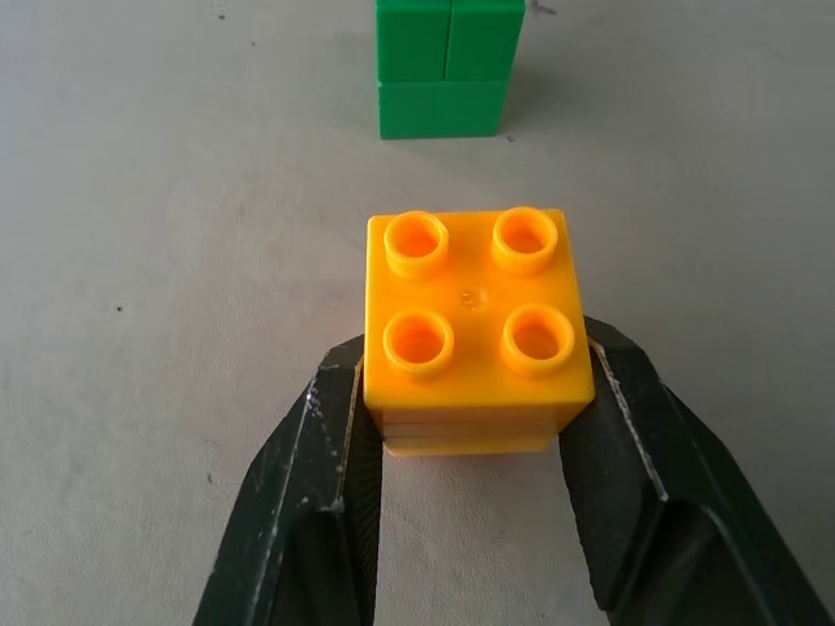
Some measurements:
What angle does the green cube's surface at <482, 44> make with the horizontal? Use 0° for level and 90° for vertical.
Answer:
85°.
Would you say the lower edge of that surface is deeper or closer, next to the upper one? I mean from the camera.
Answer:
Deeper.
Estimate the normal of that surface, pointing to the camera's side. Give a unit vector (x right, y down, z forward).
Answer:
(0.03, 0.89, -0.46)
